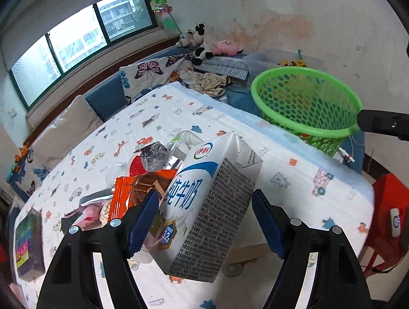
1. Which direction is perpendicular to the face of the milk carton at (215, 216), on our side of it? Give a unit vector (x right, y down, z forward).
x=0.54, y=-0.13, z=-0.83
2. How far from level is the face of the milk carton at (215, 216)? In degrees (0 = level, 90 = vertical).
56°
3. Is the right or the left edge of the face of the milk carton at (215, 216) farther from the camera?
Right
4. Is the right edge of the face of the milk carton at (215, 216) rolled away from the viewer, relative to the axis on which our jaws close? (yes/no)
Yes
